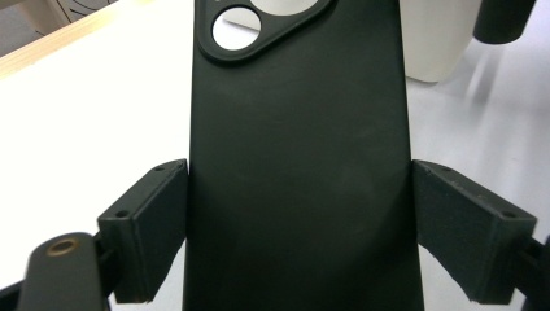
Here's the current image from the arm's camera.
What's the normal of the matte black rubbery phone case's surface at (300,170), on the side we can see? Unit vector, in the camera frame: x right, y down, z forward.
(-0.02, -0.10, -0.99)

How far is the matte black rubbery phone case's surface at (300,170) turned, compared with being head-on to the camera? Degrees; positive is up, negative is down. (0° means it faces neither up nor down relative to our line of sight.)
3

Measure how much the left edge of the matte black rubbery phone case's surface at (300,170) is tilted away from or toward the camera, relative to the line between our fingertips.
away from the camera by 1°

